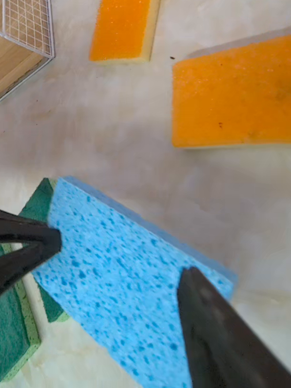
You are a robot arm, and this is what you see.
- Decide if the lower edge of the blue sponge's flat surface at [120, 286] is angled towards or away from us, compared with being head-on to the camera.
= away from us
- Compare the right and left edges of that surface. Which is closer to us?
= the right edge
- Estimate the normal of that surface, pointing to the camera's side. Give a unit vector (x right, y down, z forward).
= (-0.41, 0.12, -0.90)
